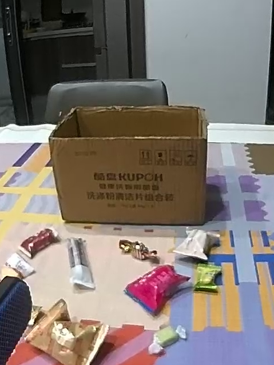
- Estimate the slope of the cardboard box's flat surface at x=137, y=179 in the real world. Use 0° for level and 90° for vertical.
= 89°
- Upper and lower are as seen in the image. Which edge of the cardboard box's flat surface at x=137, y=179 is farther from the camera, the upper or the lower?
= Lower
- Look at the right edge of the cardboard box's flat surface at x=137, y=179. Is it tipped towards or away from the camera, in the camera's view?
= Towards
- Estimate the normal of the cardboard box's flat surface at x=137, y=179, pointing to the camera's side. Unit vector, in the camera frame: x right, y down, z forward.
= (-0.13, 0.51, -0.85)
